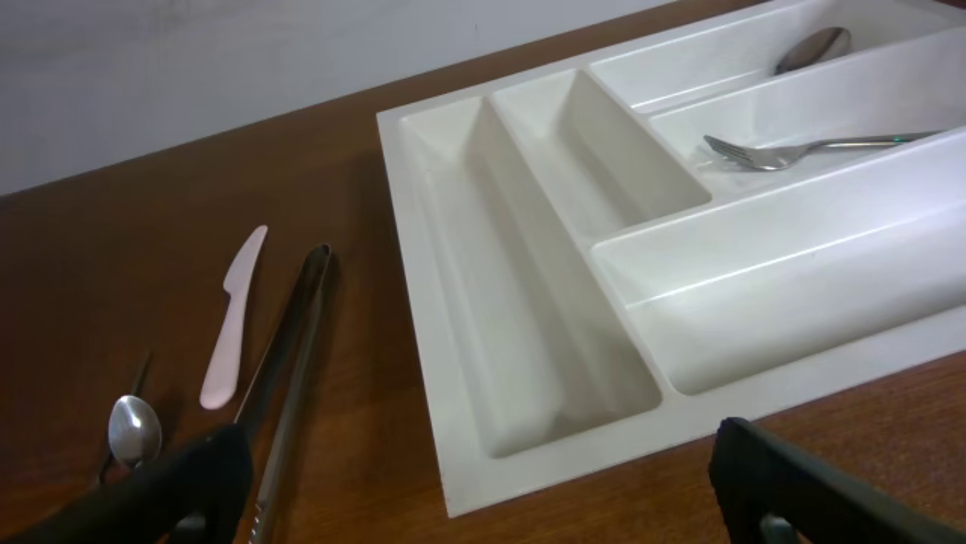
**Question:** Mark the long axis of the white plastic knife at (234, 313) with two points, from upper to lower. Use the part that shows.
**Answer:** (252, 223) and (216, 409)

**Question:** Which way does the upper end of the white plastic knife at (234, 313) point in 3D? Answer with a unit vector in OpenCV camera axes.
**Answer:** (-0.23, -0.65, 0.72)

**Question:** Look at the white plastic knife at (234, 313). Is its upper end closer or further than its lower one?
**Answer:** further

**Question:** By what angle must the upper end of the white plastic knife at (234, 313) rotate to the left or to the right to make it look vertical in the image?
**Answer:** turn it 11 degrees to the left

